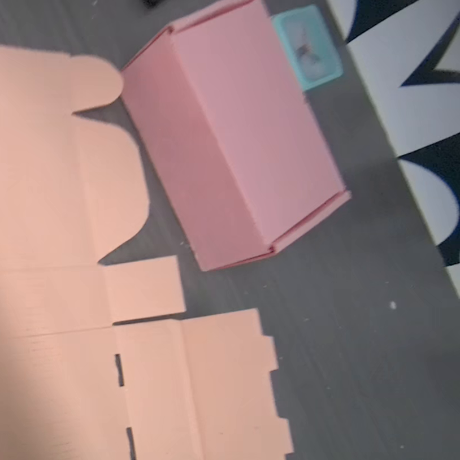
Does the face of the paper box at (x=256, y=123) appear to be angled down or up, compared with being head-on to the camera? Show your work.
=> Normal (right, down, forward): (0.81, -0.27, -0.51)
Result: up
